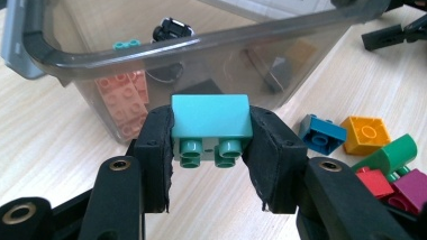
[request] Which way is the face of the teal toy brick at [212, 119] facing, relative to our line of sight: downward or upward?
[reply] Upward
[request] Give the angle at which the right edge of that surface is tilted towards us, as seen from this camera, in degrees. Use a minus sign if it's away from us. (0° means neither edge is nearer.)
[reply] -7
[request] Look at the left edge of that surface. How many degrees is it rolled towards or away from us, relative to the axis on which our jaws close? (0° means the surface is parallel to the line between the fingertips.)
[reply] 2° towards us
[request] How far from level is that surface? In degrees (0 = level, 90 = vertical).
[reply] 4°
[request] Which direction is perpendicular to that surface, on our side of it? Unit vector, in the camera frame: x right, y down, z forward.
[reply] x=0.12, y=-0.48, z=-0.87
